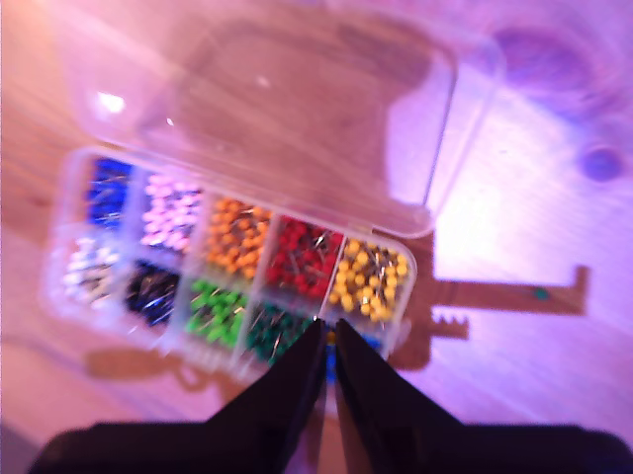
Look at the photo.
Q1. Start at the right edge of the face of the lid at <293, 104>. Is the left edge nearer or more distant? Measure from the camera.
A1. more distant

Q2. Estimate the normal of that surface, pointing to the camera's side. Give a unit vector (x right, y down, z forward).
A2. x=-0.16, y=0.15, z=-0.98

